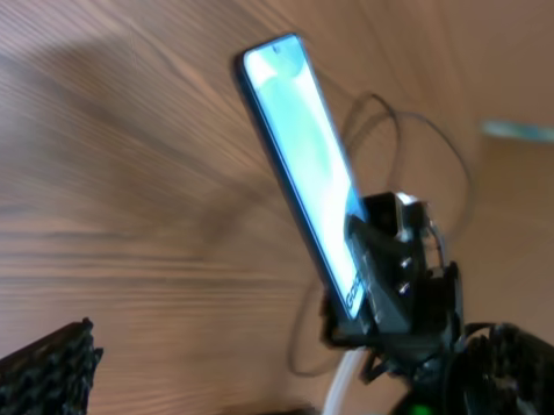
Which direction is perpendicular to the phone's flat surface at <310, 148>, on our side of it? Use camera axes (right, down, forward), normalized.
x=0.77, y=-0.05, z=-0.63
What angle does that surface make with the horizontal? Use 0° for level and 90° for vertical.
17 degrees
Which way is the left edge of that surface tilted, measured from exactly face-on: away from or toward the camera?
toward the camera
